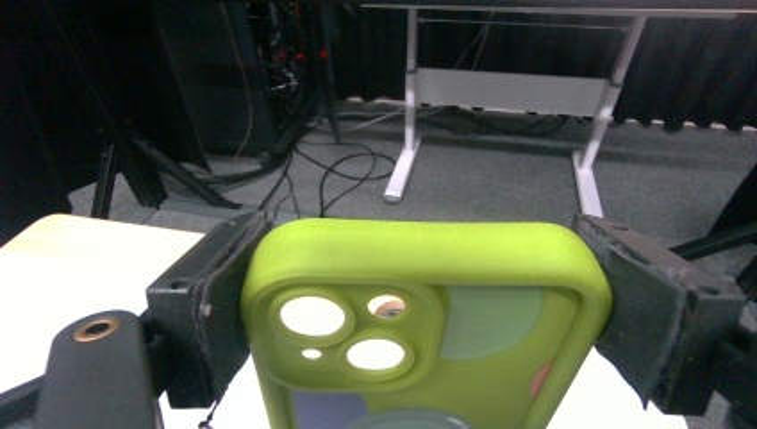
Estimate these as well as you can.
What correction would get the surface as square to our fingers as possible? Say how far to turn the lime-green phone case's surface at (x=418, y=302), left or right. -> turn it 2 degrees left
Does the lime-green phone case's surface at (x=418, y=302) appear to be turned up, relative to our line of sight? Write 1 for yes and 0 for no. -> 0
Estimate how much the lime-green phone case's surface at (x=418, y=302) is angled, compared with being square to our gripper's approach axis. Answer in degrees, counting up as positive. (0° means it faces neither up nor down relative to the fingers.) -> -13
